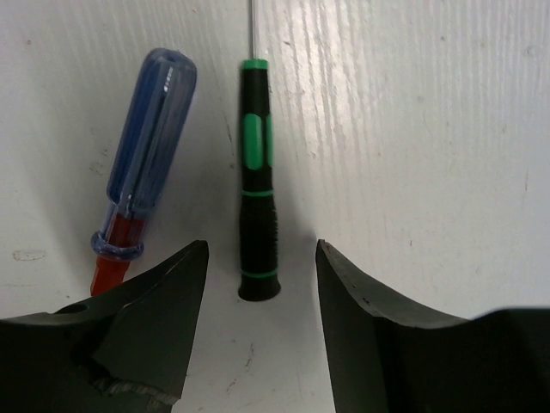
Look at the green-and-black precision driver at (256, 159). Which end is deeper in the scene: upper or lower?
Lower.
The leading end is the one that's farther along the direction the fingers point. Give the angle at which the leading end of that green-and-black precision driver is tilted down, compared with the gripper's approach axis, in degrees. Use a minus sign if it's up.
-55
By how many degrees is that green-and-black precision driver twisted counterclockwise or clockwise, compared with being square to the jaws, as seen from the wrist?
Counterclockwise by 1°.
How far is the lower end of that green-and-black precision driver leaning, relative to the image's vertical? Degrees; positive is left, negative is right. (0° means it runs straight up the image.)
-1
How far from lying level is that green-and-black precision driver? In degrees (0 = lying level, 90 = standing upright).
4°.
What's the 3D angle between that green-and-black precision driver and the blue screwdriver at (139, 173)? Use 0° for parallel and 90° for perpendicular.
22°.
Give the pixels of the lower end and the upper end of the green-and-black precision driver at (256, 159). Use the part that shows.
(258, 300) and (254, 0)
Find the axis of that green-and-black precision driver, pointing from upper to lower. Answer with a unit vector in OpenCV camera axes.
x=0.00, y=0.97, z=0.26
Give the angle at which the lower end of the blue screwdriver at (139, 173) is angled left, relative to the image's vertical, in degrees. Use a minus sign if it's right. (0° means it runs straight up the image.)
17
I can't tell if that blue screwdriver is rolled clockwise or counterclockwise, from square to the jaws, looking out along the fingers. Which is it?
Clockwise.
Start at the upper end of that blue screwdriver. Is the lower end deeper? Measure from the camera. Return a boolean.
True
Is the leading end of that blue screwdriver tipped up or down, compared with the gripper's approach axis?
Up.
